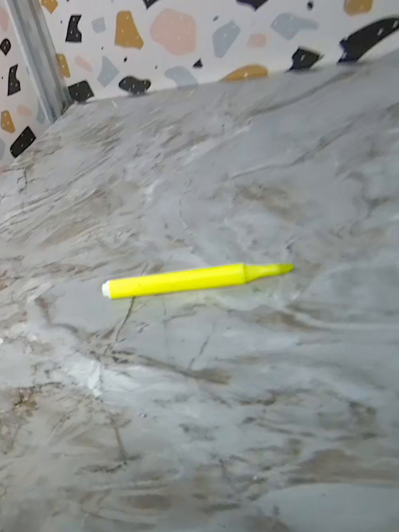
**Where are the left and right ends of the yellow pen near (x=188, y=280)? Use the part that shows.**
(x=102, y=290) and (x=293, y=267)

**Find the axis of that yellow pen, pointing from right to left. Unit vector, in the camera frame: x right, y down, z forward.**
x=-0.99, y=0.12, z=0.07

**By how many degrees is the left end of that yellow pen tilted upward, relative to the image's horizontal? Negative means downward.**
-7

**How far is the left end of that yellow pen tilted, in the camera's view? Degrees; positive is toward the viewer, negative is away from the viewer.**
-5

